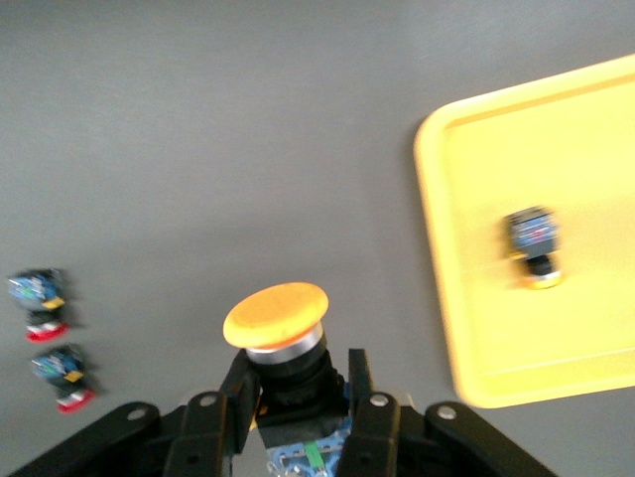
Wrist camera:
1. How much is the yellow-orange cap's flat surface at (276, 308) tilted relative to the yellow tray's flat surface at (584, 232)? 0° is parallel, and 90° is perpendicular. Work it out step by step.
Normal (right, down, forward): (-0.16, -0.92, -0.35)
Other normal: (-0.06, 0.33, -0.94)
Result: 88 deg
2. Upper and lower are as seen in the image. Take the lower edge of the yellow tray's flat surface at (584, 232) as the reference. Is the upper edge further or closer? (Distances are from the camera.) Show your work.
Normal (right, down, forward): (-0.06, 0.33, -0.94)
Result: Closer
